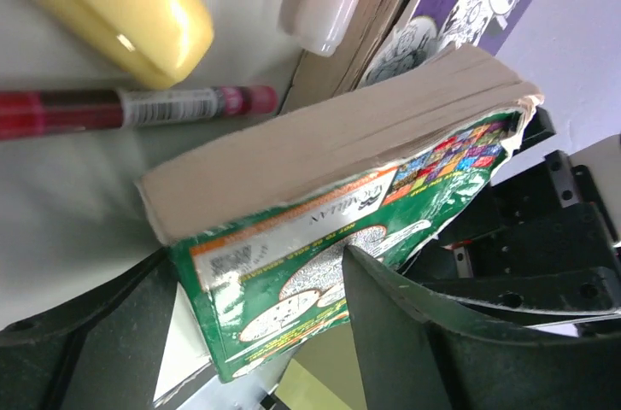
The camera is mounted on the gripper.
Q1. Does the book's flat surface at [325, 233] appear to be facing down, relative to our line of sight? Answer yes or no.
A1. yes

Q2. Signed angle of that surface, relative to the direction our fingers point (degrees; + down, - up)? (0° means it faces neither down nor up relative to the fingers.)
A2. 3

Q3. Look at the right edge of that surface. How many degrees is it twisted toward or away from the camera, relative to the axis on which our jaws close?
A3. 24° away

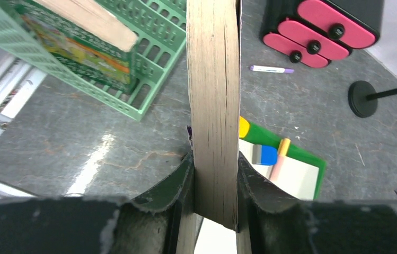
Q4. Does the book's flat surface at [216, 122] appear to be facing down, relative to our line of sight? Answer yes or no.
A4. yes

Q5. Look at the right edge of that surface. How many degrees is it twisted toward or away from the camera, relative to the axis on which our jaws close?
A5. 16° toward

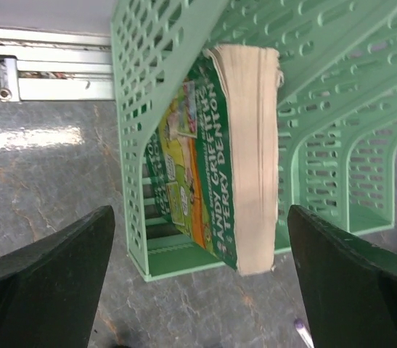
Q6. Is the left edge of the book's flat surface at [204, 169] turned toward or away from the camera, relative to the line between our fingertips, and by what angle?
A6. 66° away

